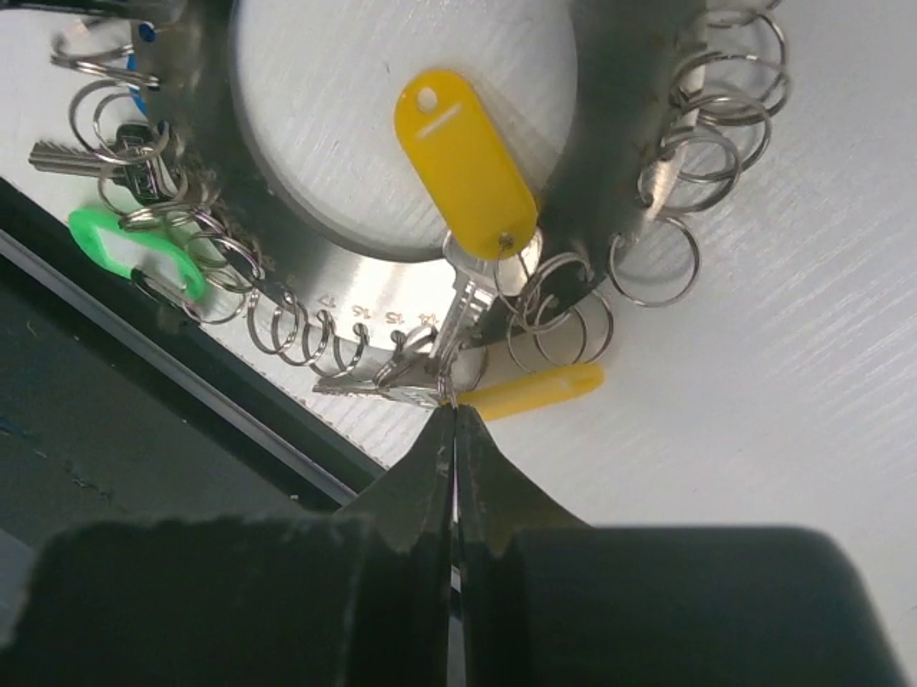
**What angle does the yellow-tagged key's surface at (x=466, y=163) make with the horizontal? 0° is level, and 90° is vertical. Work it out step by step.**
Normal (right, down, forward): x=-0.25, y=0.27, z=-0.93
Up: x=-0.20, y=0.44, z=-0.88
Result: 10 degrees

